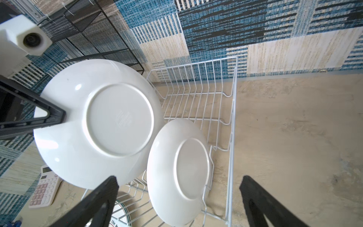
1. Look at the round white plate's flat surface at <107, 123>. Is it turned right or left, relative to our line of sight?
Right
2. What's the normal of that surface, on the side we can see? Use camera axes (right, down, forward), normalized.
(0.63, -0.03, -0.78)
